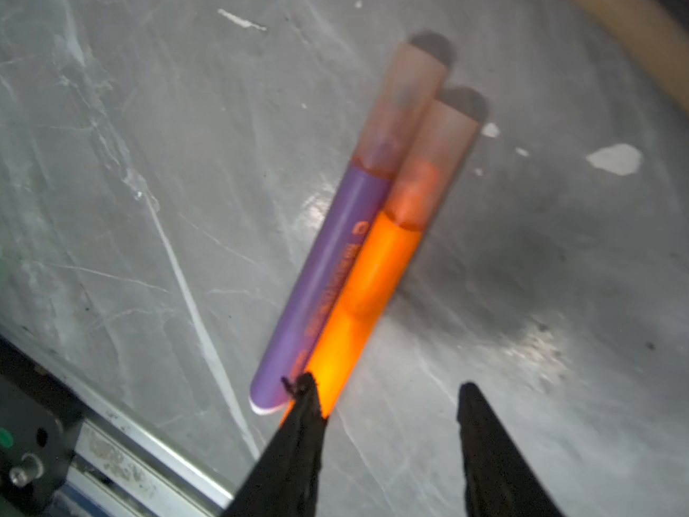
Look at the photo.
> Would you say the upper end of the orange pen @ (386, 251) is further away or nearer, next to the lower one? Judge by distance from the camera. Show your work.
Ends: upper (456, 109); lower (310, 407)
Axis, lower to upper (right, down, forward): [0.39, -0.81, -0.43]
Result: Nearer
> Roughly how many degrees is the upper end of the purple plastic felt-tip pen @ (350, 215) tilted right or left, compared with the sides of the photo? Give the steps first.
Ends: upper (433, 32); lower (260, 414)
Result: Right by 24 degrees
